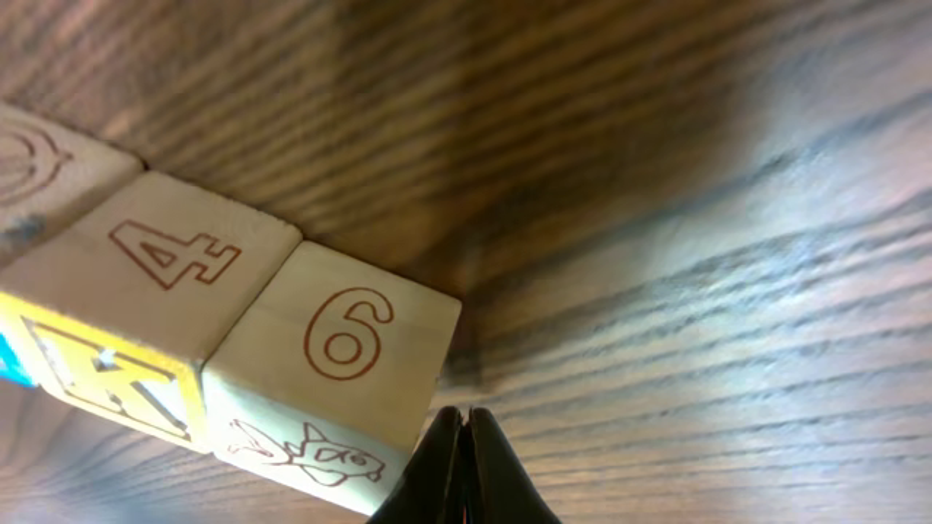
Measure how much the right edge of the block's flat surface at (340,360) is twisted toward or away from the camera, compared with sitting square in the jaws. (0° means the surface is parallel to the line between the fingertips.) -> 10 deg away.
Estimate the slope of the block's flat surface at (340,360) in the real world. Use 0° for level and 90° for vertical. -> 77 deg.
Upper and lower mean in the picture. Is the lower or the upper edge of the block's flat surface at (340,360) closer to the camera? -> Lower.
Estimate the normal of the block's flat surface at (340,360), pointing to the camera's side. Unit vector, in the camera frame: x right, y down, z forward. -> (0.18, -0.55, -0.81)
